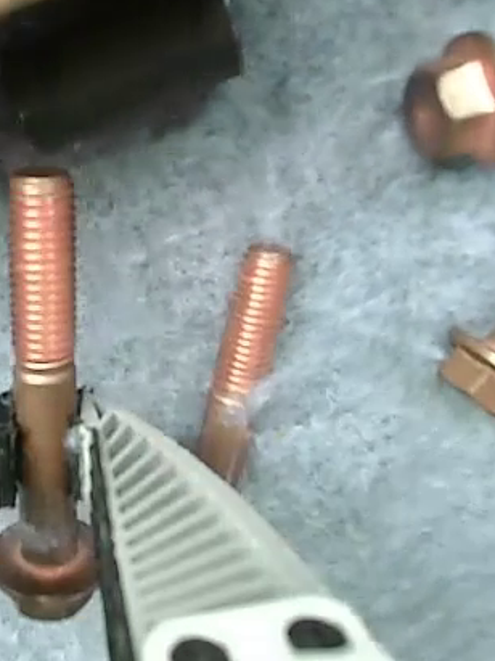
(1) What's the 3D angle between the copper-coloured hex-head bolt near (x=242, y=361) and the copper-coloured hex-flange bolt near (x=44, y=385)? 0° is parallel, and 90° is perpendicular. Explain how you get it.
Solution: Ends: upper (x=274, y=245); lower (x=209, y=477)
Axis, lower to upper (right, down, forward): (0.24, -0.90, -0.36)
Other ends: upper (x=46, y=169); lower (x=41, y=618)
Other axis, lower to upper: (0.11, -0.92, -0.39)
Result: 8 degrees
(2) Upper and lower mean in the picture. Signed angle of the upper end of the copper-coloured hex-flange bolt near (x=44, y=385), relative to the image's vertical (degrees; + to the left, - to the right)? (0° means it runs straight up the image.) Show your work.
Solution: Ends: upper (x=46, y=169); lower (x=41, y=618)
Result: -1
